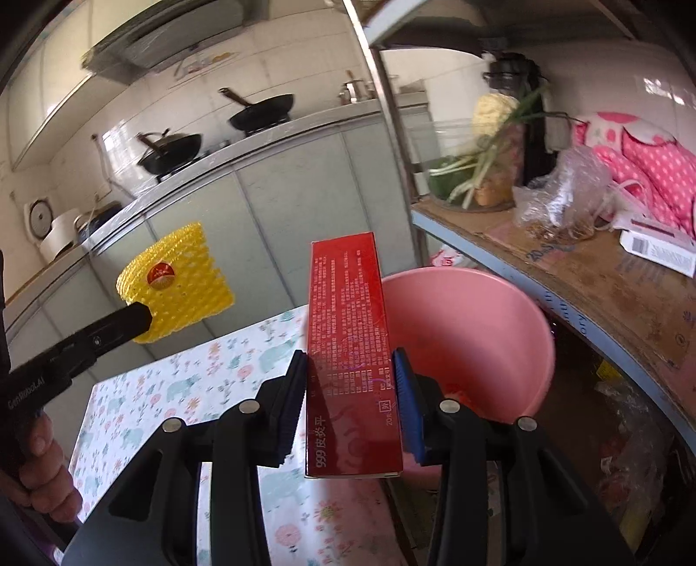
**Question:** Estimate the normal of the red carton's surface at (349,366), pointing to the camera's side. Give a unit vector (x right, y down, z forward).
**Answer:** (-0.17, -0.61, -0.77)

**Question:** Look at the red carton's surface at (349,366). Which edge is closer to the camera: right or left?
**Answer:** right

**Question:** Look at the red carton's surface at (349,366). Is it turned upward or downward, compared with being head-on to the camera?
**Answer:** up

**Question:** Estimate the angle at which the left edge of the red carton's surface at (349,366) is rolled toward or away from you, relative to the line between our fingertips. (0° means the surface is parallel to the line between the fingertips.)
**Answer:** 10° away

